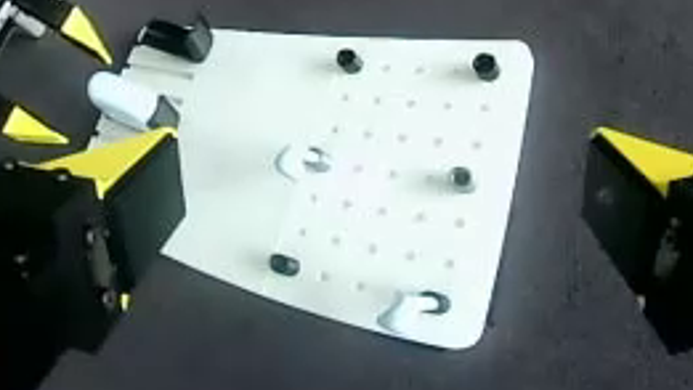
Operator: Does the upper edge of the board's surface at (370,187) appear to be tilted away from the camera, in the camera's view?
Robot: Yes
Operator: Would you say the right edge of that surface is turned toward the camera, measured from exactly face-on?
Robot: Yes
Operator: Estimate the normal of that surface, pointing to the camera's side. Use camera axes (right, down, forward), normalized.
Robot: [-0.43, -0.27, -0.86]
